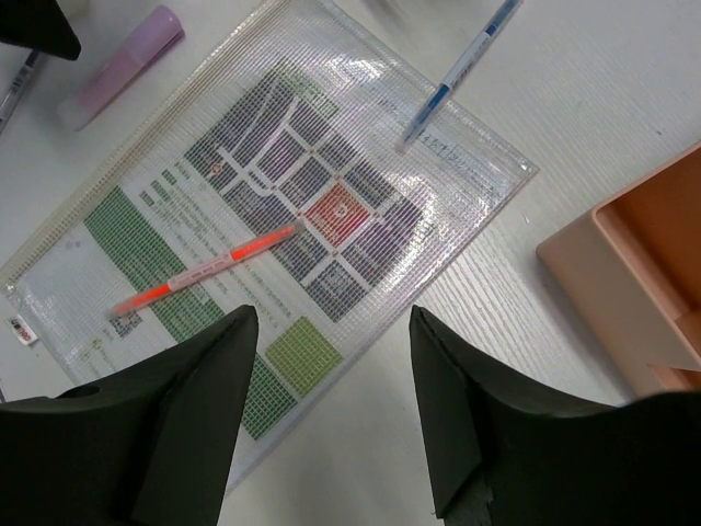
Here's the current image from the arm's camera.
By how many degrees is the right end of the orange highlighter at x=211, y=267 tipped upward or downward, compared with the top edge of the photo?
25 deg up.
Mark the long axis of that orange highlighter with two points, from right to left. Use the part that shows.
x=303, y=223 and x=106, y=316
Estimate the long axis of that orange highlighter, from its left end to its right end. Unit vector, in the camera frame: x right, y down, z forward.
x=0.91, y=-0.42, z=-0.04
